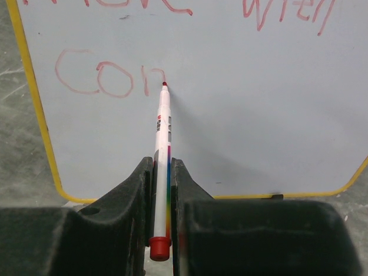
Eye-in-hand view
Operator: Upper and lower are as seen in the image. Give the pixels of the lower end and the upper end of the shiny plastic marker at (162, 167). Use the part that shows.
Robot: (159, 261) and (165, 82)
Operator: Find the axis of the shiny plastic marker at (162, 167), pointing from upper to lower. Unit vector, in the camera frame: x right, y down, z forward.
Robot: [0.04, 0.65, -0.76]
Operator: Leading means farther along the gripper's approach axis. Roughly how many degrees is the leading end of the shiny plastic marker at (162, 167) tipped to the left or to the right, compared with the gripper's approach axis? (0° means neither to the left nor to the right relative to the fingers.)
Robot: 1° left
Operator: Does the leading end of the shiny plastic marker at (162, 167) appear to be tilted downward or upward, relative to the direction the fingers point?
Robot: Down
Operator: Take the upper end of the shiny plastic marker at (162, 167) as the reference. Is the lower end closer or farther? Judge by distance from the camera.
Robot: Closer
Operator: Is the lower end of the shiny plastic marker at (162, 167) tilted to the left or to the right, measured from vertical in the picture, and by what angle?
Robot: 2° left
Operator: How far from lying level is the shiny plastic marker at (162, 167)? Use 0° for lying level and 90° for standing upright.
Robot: 35°
